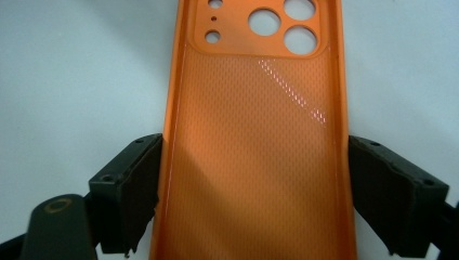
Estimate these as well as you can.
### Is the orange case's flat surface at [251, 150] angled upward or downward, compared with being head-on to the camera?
upward

